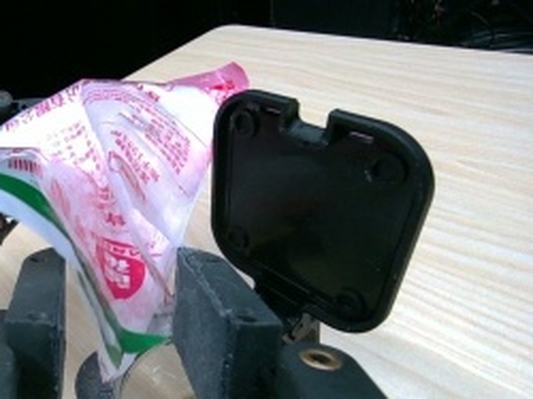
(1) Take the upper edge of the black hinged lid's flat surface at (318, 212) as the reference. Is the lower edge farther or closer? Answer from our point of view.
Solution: farther
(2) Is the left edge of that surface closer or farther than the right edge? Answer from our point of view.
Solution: farther
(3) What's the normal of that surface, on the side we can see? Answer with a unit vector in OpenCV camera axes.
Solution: [-0.65, 0.34, -0.68]
